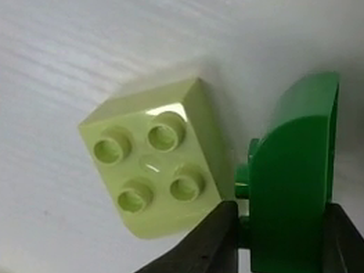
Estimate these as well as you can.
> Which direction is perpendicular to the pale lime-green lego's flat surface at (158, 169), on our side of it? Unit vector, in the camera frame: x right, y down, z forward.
(-0.22, 0.41, -0.88)
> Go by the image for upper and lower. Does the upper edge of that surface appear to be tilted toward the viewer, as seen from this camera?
yes
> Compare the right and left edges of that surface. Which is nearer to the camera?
right
